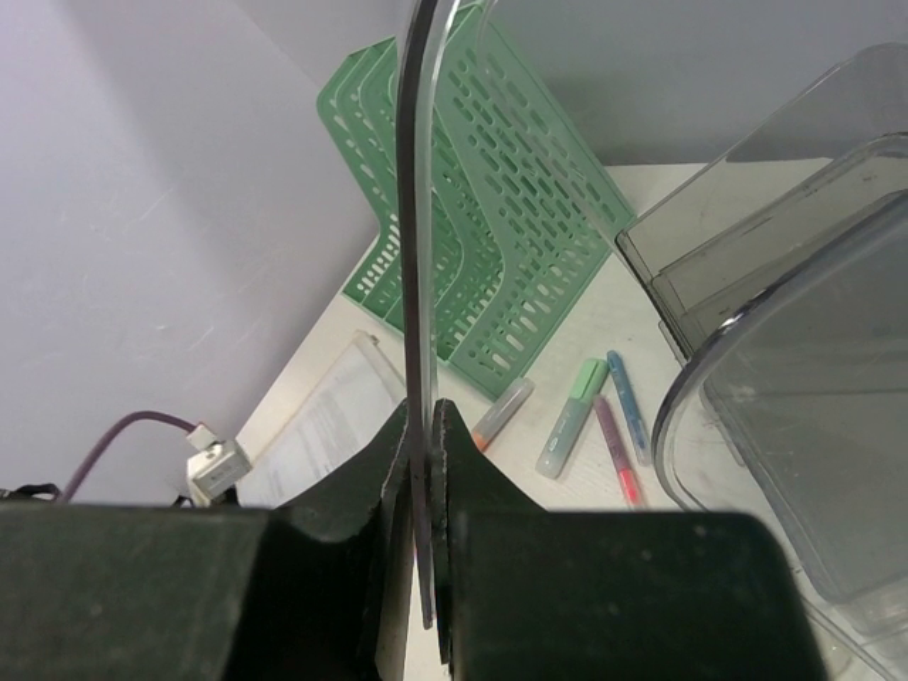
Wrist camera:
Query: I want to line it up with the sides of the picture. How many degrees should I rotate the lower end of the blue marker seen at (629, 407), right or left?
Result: turn it left by 18°
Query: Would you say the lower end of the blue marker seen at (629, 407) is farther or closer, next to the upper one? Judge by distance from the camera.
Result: closer
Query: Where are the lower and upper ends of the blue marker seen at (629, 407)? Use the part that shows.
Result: (648, 465) and (611, 350)
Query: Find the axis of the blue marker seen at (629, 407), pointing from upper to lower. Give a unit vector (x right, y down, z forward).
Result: [0.04, 0.71, -0.70]
